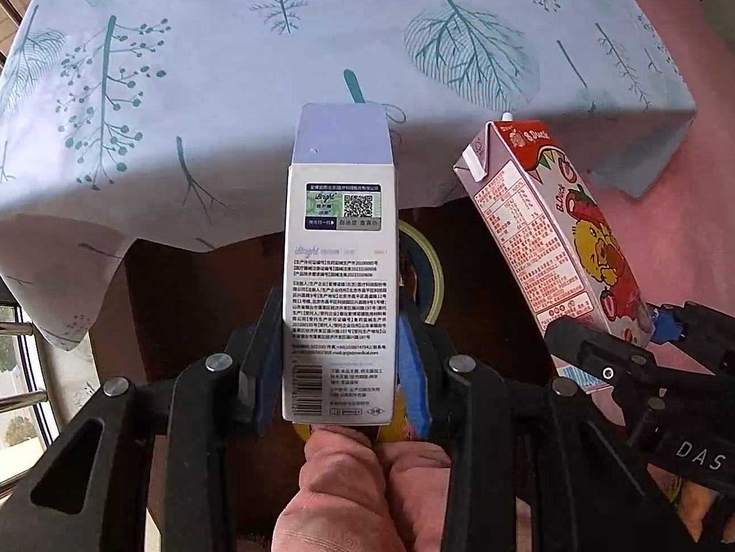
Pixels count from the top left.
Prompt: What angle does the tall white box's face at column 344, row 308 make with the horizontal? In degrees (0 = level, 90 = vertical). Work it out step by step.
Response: Normal (right, down, forward): [0.10, -0.08, -0.99]
Up: [0.17, -0.07, -0.98]
Result: 4°

